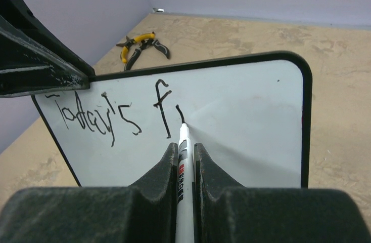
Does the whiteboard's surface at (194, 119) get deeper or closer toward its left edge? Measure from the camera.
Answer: deeper
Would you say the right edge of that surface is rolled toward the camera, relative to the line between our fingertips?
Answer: yes
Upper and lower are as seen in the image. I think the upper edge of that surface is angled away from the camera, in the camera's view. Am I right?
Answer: no
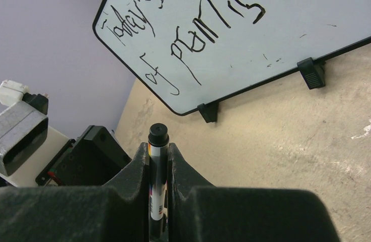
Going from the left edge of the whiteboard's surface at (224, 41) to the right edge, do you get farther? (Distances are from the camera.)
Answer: no
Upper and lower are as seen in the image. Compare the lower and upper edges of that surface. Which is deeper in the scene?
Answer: the lower edge
